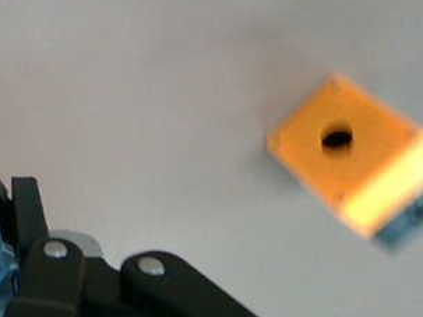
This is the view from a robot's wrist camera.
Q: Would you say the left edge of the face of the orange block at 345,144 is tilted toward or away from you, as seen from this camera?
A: away from me
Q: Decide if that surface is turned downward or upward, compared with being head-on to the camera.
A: upward
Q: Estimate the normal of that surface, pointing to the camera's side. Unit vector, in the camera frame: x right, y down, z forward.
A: [-0.56, -0.40, -0.73]
